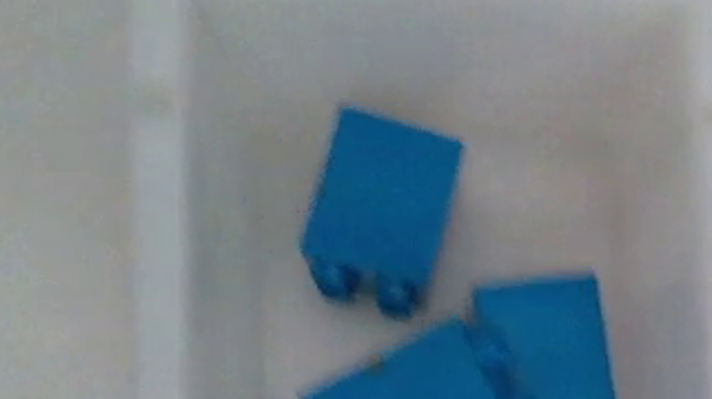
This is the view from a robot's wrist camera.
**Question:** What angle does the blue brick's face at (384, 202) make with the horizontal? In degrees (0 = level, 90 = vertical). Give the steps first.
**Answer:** Normal (right, down, forward): x=-0.01, y=-0.31, z=-0.95
Up: x=-0.07, y=-0.30, z=-0.95
Result: 3°.

